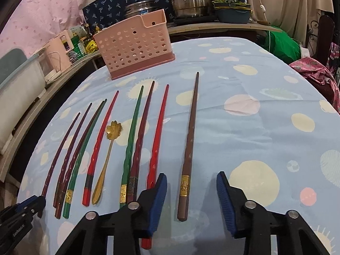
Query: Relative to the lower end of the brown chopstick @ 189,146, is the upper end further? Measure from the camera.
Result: yes
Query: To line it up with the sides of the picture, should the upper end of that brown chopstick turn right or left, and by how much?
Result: turn it 7° left
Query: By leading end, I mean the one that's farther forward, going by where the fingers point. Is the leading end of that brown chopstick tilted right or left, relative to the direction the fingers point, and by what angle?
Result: 6° right
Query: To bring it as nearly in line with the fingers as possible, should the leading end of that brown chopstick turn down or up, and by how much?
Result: turn it 36° down
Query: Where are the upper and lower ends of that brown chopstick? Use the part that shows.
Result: 198,72 and 180,221
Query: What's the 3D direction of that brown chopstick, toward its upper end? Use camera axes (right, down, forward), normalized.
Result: x=0.18, y=-0.71, z=0.68
